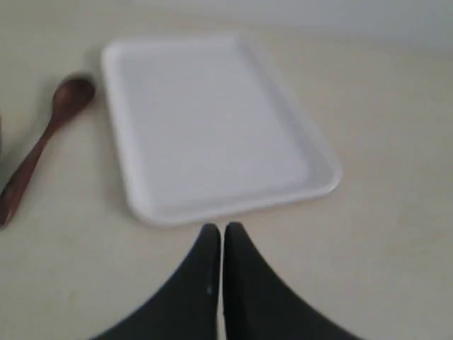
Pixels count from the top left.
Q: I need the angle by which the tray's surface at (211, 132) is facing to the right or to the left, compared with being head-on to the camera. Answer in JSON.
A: {"direction": "right", "degrees": 6}
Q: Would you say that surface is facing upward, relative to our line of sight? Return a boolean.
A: True
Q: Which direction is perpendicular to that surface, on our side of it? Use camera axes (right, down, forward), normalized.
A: (0.11, -0.59, -0.80)
